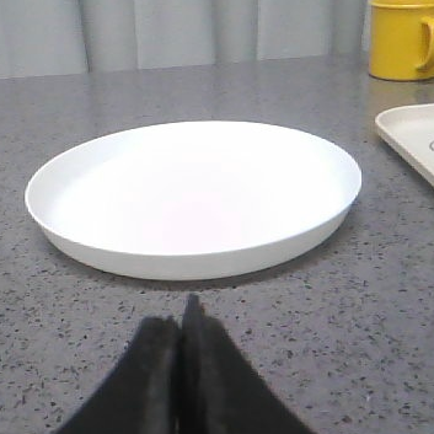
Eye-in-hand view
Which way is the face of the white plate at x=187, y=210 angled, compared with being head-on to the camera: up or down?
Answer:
Up.
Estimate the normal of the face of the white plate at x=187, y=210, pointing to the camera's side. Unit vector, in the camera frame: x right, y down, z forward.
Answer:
(-0.03, -0.88, -0.47)
